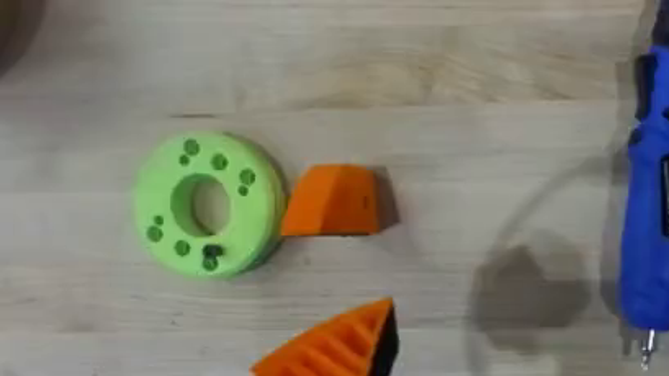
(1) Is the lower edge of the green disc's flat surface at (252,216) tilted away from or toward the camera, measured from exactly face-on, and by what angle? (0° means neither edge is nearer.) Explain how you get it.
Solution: Normal (right, down, forward): (-0.38, -0.07, -0.92)
Result: 1 degree toward the camera.
